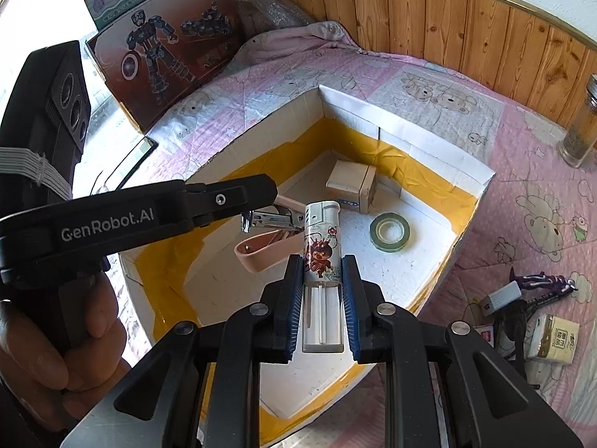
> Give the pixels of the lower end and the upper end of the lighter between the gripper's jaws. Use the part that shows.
(322,352) and (321,201)
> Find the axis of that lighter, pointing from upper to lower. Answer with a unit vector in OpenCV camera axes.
[-0.05, 0.84, -0.54]
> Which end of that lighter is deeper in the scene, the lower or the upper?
upper
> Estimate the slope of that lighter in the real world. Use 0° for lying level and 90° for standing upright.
5 deg
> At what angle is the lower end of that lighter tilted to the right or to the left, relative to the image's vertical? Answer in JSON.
{"direction": "none", "degrees": 0}
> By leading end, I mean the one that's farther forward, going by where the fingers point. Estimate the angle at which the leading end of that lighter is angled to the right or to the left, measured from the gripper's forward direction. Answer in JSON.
{"direction": "none", "degrees": 0}
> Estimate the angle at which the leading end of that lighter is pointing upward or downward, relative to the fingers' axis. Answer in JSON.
{"direction": "up", "degrees": 36}
